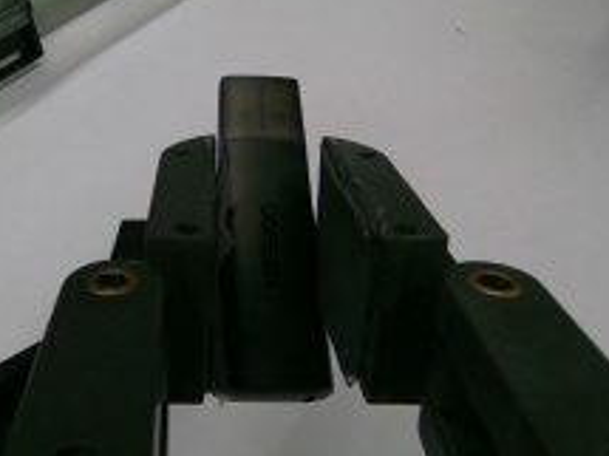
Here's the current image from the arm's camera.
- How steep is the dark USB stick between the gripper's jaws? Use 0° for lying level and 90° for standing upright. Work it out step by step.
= Ends: lower (275, 401); upper (256, 75)
Axis, upper to lower (right, down, forward): [0.08, 0.87, -0.49]
Up: [0.16, -0.54, -0.83]
Result: 3°
